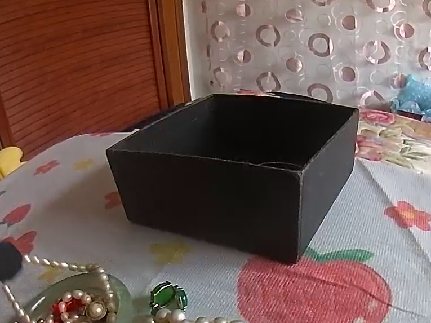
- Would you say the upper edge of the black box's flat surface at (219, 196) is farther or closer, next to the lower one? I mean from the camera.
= closer
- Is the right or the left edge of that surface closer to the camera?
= the right edge
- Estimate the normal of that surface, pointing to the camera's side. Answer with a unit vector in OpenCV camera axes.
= [-0.52, 0.41, -0.75]
